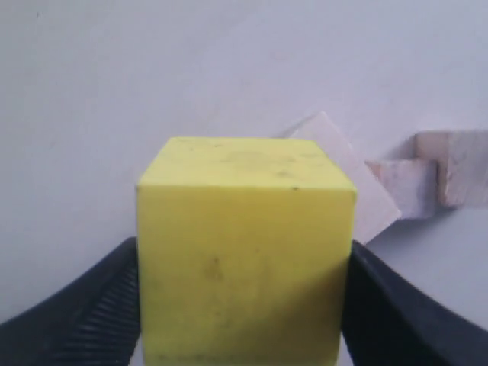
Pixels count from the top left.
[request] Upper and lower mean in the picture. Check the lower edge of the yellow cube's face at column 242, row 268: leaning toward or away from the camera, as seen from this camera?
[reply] Away.
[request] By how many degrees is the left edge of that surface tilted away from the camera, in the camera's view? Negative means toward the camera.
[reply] -4
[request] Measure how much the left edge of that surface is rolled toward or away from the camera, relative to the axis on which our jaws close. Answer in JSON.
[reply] {"direction": "toward", "degrees": 3}
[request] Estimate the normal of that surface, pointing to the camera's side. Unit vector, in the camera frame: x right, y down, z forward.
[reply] [0.06, 0.29, -0.96]
